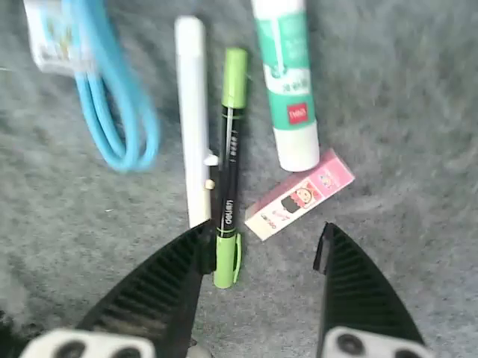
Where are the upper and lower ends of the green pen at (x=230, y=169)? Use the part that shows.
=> (x=236, y=47) and (x=224, y=288)
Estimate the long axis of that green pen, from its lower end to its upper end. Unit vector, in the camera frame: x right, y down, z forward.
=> (0.06, -0.89, -0.44)
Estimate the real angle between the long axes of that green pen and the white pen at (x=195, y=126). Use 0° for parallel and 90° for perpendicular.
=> 5°
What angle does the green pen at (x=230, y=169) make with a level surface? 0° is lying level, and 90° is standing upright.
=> 1°
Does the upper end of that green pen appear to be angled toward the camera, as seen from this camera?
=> Yes
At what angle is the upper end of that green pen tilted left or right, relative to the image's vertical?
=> Right by 3°
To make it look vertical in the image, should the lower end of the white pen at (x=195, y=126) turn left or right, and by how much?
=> Turn it left by 5°
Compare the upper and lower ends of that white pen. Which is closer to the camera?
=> The upper end
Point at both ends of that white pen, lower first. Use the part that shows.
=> (x=203, y=226) and (x=185, y=16)
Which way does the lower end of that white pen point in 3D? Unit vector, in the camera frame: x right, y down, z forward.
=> (0.02, 0.90, 0.43)
